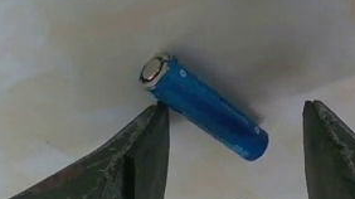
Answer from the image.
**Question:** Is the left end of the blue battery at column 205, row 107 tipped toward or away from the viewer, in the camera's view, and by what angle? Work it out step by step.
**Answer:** Ends: left column 146, row 63; right column 264, row 152
Axis, right to left (right, down, forward): [-0.71, -0.52, -0.48]
Result: 32 degrees toward the viewer

